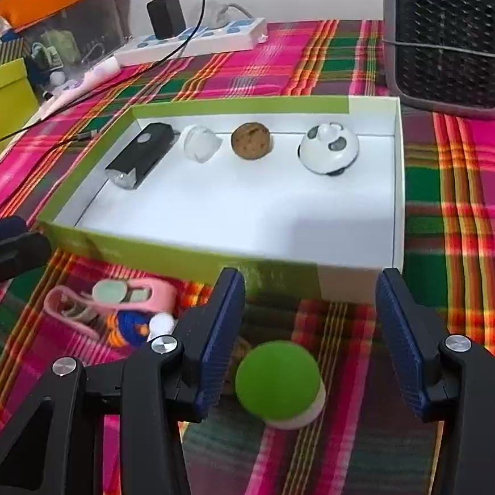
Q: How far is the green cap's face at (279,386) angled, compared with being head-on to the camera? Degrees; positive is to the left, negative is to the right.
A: 11
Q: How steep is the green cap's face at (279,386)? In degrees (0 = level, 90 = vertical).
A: 1 degree.
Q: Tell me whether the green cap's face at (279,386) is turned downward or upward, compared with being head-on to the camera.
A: Up.
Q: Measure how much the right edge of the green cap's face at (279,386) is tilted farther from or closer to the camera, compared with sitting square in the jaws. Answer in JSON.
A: {"direction": "closer", "degrees": 7}
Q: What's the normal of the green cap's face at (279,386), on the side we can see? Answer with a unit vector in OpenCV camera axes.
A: (-0.24, -0.59, -0.77)
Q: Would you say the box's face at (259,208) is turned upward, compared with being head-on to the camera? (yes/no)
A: Yes.
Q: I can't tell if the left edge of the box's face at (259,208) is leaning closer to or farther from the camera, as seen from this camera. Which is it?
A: Farther.
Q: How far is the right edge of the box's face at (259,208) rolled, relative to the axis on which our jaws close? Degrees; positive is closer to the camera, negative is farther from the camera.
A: 7
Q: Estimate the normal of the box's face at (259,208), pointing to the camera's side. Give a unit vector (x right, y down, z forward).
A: (-0.24, -0.58, -0.78)
